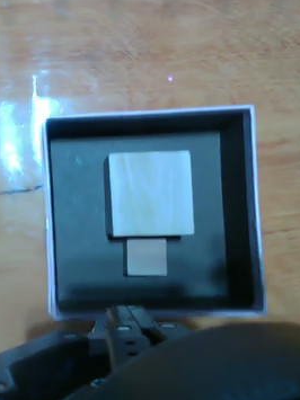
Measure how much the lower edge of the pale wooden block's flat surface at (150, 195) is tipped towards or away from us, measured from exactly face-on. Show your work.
Normal (right, down, forward): x=0.11, y=0.04, z=-0.99
Result: Away by 2 degrees
